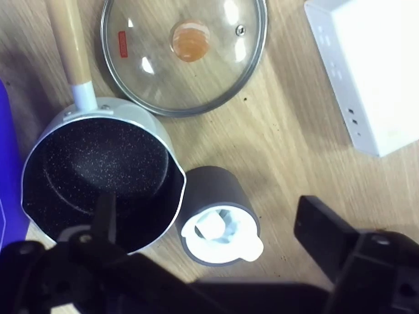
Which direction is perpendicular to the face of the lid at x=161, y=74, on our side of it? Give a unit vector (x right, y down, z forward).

x=0.22, y=0.38, z=-0.90

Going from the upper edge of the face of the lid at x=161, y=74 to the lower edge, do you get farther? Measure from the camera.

yes

